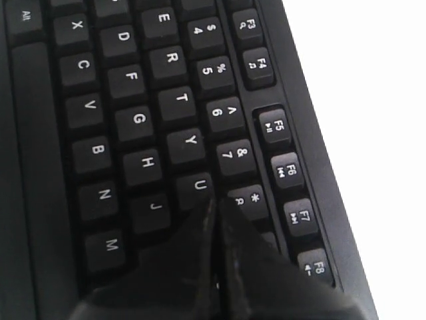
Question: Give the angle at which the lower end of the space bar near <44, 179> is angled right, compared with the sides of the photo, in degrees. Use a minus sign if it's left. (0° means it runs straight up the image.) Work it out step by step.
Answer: Ends: lower <61, 319>; upper <27, 42>
Result: 7

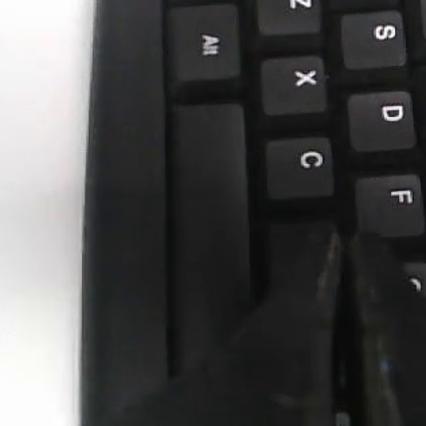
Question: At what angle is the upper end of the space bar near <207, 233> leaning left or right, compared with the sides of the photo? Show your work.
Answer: Ends: upper <208, 104>; lower <206, 371>
Result: 0°

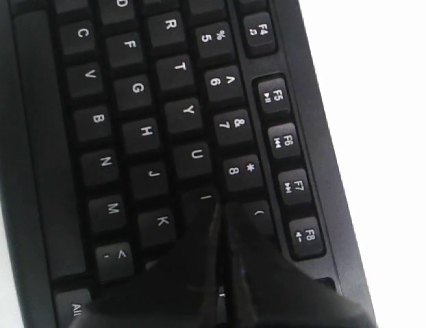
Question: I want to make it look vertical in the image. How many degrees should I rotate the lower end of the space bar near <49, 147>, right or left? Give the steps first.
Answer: Ends: lower <67, 276>; upper <29, 11>
Result: turn it left by 8°

